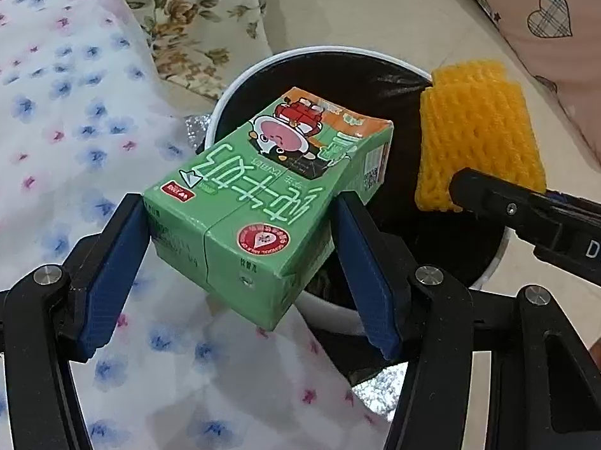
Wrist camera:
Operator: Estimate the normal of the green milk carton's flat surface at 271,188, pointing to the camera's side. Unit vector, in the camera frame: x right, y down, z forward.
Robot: [0.15, -0.63, -0.76]
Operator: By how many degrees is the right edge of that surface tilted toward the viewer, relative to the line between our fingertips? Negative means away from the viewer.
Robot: -2
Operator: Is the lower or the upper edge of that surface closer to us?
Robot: The lower edge.
